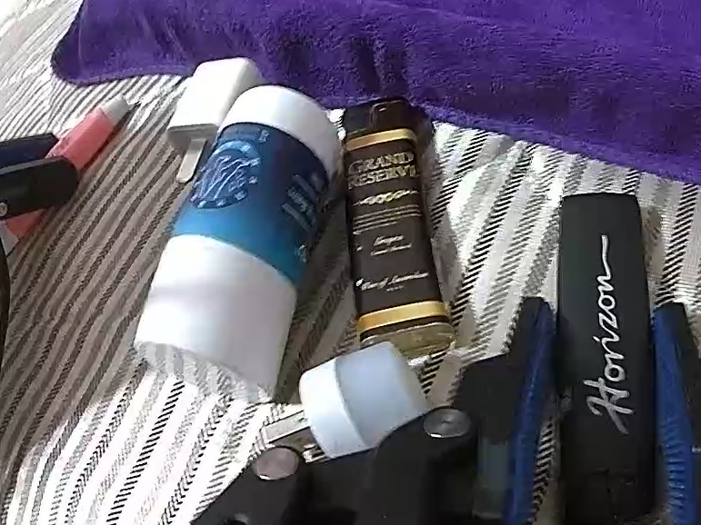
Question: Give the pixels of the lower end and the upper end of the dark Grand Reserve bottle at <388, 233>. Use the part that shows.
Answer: <407, 364> and <378, 101>

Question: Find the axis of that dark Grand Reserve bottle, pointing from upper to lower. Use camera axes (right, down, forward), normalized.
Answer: (0.05, 0.84, -0.54)

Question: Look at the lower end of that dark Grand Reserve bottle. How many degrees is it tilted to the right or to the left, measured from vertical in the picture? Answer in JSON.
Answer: {"direction": "right", "degrees": 6}

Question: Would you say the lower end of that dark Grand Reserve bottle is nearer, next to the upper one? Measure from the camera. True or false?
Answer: True.

